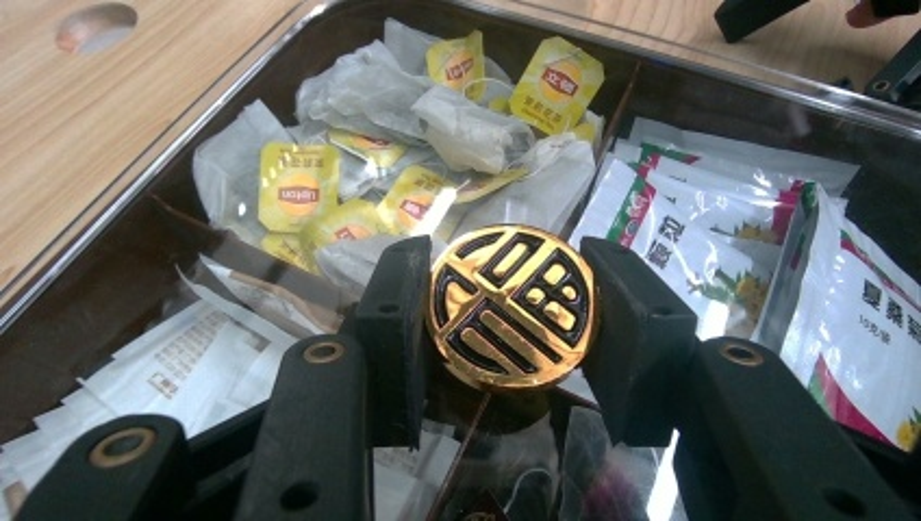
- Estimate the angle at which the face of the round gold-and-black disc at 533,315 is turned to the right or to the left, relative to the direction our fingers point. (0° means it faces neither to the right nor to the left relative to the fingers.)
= To the left by 5°
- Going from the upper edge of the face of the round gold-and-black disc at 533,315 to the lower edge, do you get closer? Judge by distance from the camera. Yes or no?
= Yes
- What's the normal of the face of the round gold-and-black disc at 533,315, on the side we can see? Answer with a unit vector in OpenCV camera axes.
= x=-0.06, y=-0.45, z=-0.89
